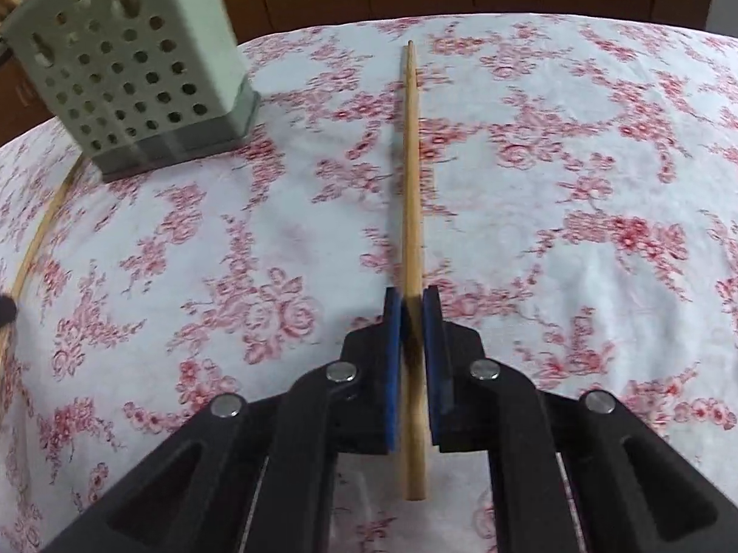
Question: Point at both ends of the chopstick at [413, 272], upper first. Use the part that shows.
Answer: [410, 41] and [415, 500]

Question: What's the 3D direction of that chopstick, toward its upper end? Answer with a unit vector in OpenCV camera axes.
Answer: (0.06, -0.88, 0.48)

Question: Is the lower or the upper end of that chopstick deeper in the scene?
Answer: upper

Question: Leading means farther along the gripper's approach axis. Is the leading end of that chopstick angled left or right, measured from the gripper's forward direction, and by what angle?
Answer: left by 1 degree

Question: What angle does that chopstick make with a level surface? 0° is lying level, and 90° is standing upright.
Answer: 0 degrees

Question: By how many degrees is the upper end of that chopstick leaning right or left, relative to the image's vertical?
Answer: left by 1 degree

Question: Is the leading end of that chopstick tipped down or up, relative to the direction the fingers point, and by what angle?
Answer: up by 36 degrees

